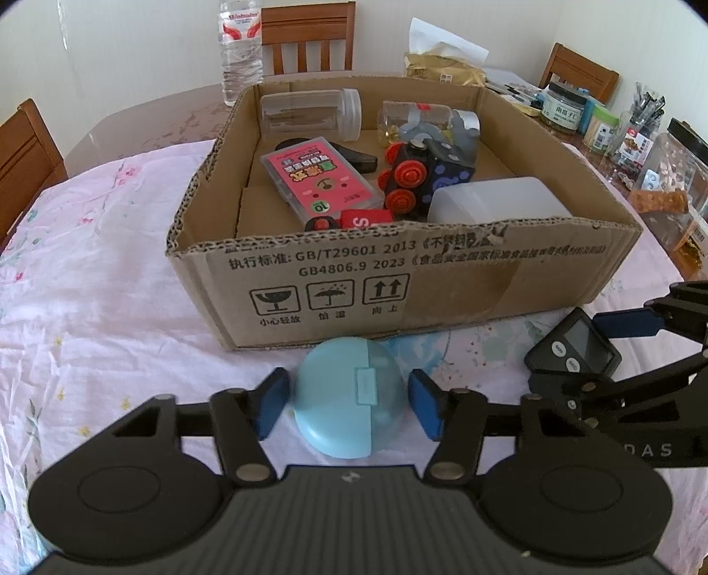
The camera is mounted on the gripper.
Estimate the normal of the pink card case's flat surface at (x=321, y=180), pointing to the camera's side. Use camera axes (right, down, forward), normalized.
[0.06, -0.51, -0.86]
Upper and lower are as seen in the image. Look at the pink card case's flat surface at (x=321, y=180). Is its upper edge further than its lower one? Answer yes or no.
yes
